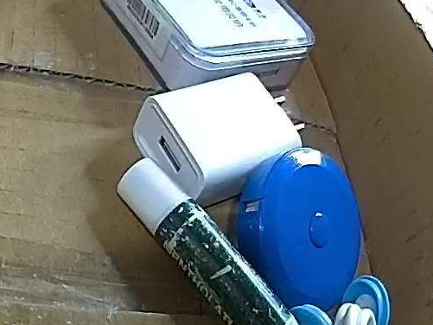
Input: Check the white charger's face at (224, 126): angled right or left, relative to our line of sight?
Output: Right.
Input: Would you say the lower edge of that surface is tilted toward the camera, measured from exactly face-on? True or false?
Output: True.
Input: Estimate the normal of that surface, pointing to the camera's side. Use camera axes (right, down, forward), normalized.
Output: x=0.41, y=-0.57, z=-0.72
